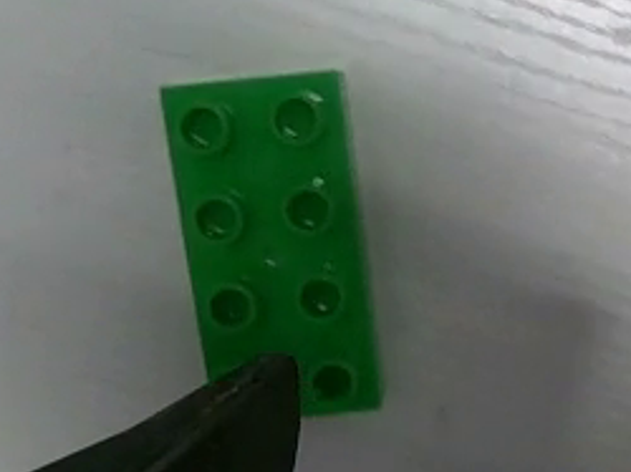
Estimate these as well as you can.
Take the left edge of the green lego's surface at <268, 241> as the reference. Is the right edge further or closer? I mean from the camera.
Closer.
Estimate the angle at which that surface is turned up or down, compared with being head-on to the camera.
10° down.
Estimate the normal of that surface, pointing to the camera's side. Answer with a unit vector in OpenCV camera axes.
(-0.09, 0.17, -0.98)
